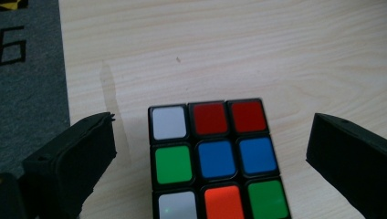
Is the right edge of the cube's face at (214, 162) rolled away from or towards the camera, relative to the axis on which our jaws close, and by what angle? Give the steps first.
Normal (right, down, forward): (0.06, -0.35, -0.93)
Line between the fingertips: (1.00, 0.00, 0.00)
Result: away by 4°

